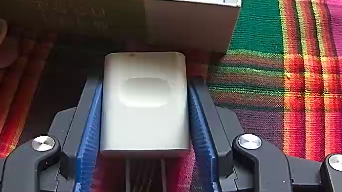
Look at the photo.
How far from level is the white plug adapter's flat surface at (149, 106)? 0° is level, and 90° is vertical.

4°

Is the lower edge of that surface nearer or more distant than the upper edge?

nearer

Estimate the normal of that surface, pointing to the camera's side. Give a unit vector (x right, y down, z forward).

[0.05, -0.33, -0.94]

